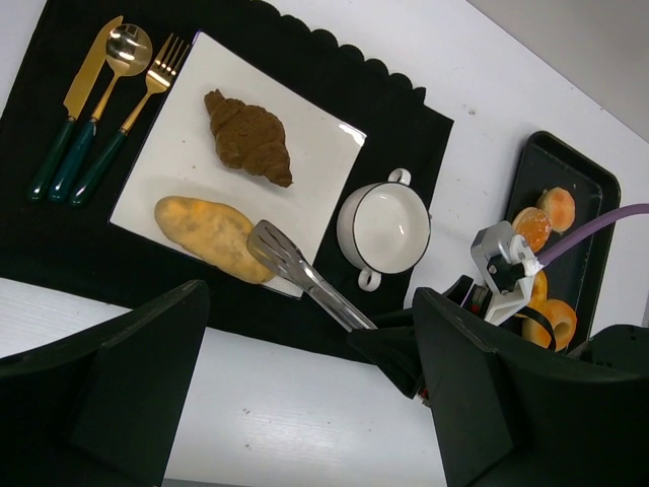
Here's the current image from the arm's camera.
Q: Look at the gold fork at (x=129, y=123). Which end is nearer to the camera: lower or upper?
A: lower
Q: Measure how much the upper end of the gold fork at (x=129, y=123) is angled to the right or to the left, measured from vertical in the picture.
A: right by 34°
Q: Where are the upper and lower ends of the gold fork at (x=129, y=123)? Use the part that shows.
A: (x=184, y=40) and (x=74, y=206)
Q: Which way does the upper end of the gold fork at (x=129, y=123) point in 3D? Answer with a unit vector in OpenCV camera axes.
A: x=0.45, y=-0.87, z=0.19
